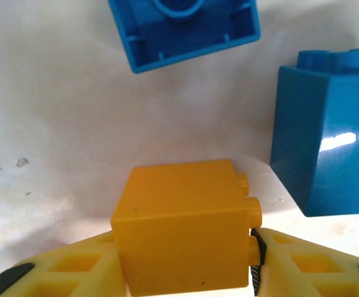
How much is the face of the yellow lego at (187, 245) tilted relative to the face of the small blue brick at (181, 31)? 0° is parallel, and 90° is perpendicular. 1°.
